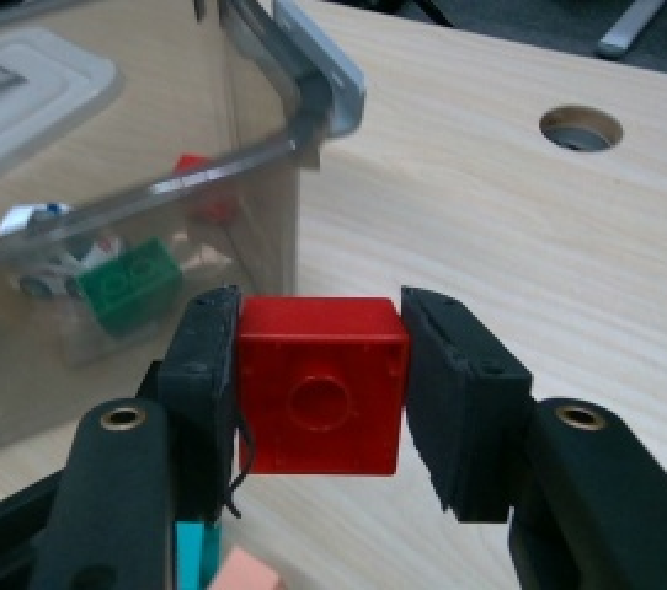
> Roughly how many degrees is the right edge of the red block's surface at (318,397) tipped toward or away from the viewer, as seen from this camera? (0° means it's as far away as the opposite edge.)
2 deg away from the viewer
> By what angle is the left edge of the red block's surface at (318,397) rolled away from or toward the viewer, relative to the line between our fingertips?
2 deg away from the viewer
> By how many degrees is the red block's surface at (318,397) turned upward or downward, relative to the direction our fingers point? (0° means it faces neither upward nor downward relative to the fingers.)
0 deg
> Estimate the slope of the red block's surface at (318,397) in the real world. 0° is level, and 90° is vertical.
55 deg
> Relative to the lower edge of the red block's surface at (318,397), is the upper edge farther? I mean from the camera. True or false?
false
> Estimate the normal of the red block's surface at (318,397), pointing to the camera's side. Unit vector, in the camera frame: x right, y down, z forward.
(0.07, 0.32, -0.95)
